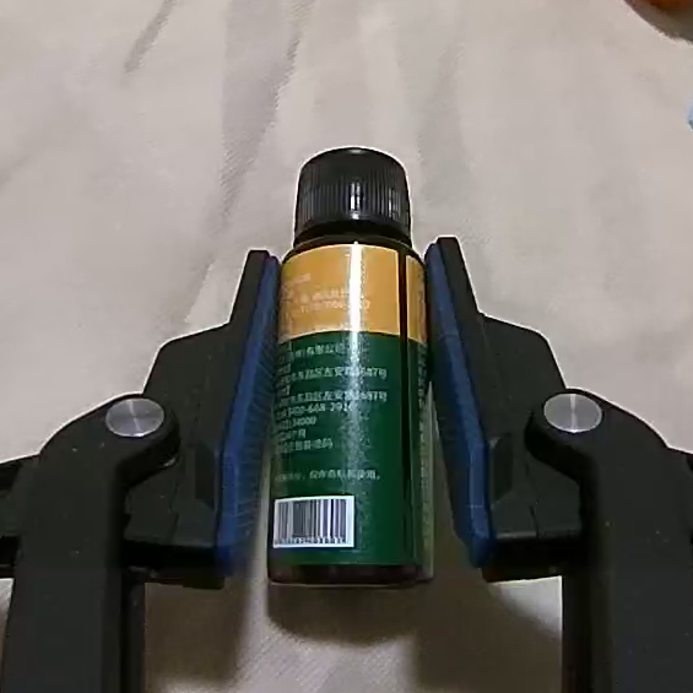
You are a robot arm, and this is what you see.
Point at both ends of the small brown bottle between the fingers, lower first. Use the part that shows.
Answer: column 341, row 587 and column 360, row 148
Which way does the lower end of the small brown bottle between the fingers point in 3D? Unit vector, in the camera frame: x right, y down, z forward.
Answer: x=-0.04, y=0.94, z=-0.34
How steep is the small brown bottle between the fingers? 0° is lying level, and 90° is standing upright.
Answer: 1 degree.
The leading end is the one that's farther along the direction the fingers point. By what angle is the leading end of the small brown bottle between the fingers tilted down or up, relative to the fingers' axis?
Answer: Up by 35 degrees.
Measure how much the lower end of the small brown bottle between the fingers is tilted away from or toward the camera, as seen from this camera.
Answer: Toward by 20 degrees.
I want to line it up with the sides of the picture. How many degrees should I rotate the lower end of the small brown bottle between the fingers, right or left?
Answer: Turn it right by 3 degrees.
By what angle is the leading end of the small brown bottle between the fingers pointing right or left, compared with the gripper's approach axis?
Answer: Right by 3 degrees.
